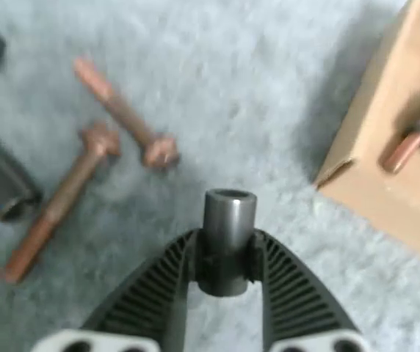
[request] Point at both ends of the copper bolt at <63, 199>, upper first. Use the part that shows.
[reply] <110, 127> and <9, 282>
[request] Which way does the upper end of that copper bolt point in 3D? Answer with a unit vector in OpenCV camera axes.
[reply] (0.42, -0.85, 0.32)
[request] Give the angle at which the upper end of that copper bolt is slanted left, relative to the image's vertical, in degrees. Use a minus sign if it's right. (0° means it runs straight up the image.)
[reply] -33
